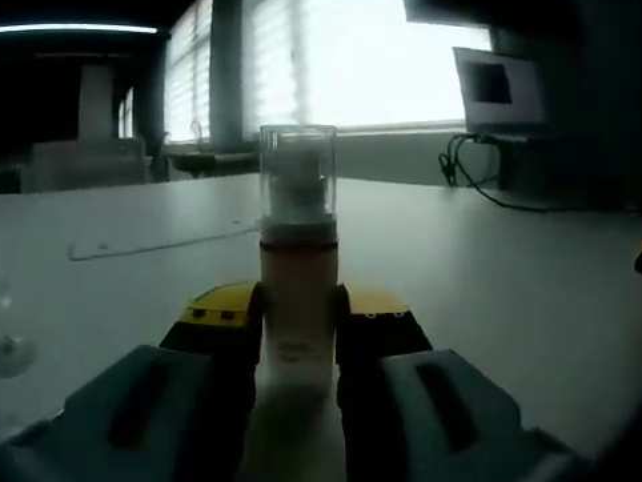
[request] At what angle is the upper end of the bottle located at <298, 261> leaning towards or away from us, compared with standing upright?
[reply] away from us by 6°
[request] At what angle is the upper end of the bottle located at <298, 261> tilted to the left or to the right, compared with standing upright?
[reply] to the left by 1°
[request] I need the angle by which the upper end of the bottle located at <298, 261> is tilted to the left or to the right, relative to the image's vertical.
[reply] to the left by 2°
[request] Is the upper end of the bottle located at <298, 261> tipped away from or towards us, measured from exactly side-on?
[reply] towards us
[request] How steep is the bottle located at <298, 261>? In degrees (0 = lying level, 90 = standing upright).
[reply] 84°
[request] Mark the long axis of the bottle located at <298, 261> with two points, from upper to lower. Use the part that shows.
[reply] <292, 124> and <302, 394>
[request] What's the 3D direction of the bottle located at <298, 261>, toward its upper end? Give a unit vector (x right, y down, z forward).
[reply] [-0.03, -0.97, -0.25]
